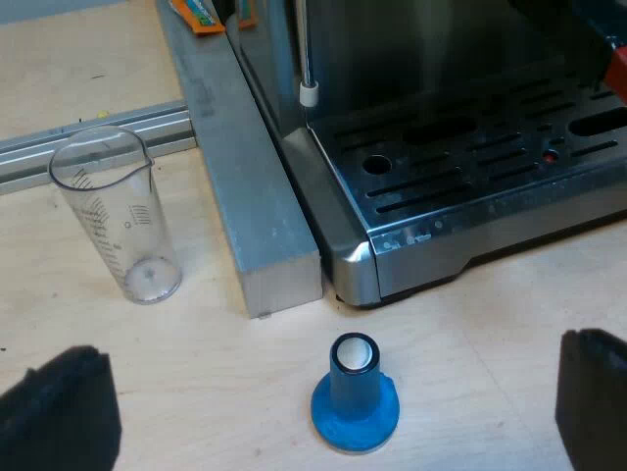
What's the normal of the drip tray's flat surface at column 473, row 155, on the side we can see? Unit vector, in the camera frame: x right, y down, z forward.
(-0.05, -0.66, -0.75)

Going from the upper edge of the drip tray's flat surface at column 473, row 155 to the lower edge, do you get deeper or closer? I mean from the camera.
Closer.

